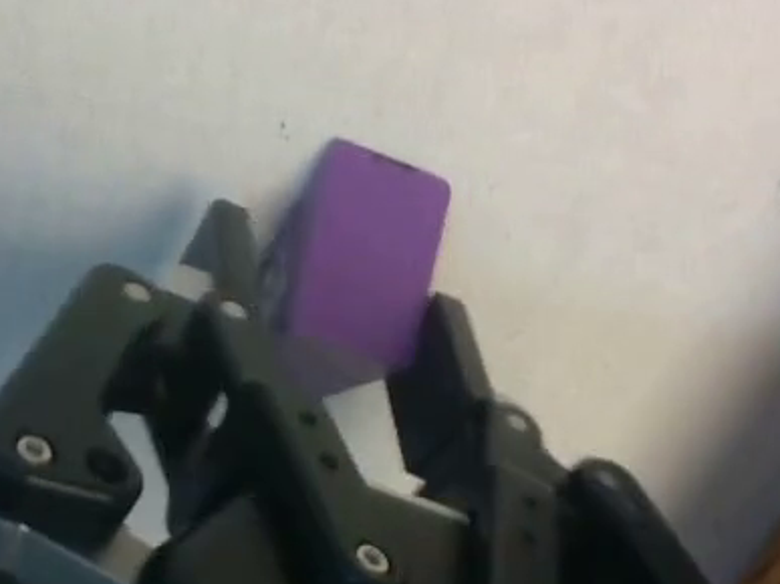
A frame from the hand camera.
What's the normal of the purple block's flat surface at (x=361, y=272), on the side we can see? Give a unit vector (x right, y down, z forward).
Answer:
[0.38, -0.39, -0.84]
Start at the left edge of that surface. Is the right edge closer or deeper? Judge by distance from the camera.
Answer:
Deeper.
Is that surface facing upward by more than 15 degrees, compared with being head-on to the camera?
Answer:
Yep.
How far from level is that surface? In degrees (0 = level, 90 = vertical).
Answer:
55 degrees.
